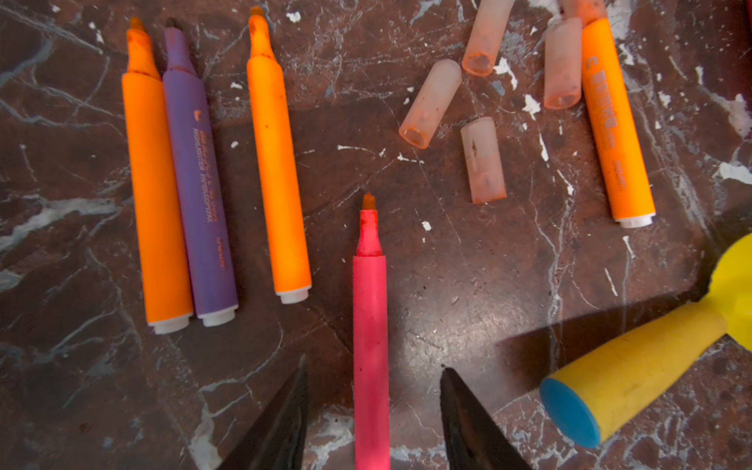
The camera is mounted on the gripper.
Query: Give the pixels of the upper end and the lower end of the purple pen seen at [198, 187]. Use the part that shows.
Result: [173, 20] and [219, 324]
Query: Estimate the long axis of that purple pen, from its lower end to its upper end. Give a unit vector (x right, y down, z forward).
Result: (-0.17, -0.99, 0.01)
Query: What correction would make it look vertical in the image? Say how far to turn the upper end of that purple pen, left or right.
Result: Turn it 9 deg right
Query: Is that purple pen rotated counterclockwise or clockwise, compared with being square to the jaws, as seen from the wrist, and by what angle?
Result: 10 deg counterclockwise
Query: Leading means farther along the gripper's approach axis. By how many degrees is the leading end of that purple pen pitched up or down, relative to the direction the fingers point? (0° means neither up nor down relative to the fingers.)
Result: 63 deg up
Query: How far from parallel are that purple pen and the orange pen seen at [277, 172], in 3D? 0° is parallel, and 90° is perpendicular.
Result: 1 deg
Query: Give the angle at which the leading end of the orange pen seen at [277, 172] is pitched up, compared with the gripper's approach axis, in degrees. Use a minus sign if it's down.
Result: 62
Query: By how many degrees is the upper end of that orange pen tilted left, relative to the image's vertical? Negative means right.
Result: 7
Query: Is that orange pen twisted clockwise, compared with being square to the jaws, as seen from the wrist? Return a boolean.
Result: False
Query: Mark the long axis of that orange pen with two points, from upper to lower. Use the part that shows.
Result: [256, 6] and [294, 302]
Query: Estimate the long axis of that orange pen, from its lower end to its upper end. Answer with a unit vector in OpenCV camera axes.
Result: (-0.14, -0.99, 0.01)
